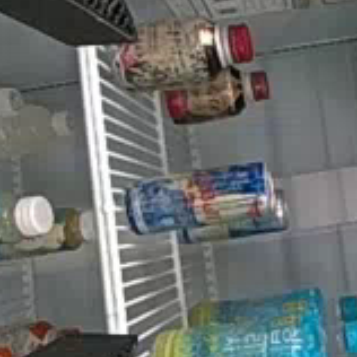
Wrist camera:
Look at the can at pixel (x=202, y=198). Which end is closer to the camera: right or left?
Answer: right
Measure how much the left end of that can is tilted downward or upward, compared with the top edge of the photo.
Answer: down by 9 degrees
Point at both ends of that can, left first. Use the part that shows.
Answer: (x=126, y=210) and (x=273, y=187)
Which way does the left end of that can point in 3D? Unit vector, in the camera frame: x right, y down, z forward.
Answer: [-0.96, 0.16, 0.22]
